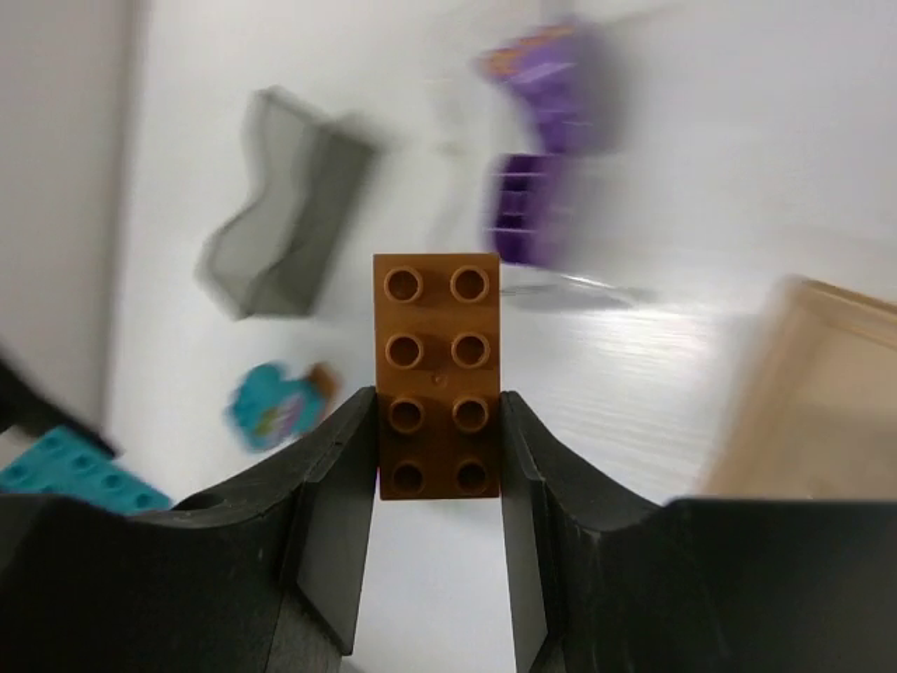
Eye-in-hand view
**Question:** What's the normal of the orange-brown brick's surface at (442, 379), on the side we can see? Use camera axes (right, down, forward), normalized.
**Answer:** [-0.02, 0.07, -1.00]

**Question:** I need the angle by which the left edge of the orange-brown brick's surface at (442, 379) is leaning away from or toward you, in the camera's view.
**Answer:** 2 degrees away from me

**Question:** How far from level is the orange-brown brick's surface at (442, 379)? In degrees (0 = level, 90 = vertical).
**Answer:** 39 degrees

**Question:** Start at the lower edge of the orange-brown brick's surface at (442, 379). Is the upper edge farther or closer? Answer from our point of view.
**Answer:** closer

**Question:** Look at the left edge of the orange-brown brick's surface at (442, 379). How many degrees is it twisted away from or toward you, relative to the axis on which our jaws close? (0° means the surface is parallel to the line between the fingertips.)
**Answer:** 0 degrees

